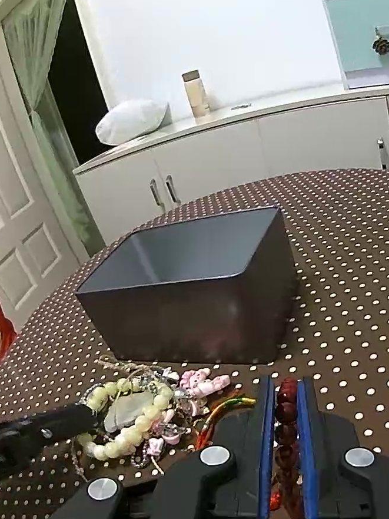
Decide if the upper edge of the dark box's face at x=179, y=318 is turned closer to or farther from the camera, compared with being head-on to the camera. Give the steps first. Normal (right, down, forward): [-0.40, 0.53, -0.74]
Result: closer
